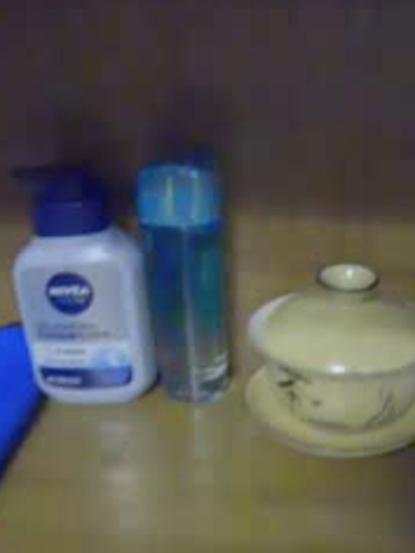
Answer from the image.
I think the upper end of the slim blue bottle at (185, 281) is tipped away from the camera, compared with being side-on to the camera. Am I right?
no

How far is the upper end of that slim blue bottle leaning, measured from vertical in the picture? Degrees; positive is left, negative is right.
6

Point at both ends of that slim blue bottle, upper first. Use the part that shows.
(173, 160) and (199, 402)

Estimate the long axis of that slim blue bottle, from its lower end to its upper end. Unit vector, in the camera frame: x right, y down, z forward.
[-0.07, -0.90, -0.42]

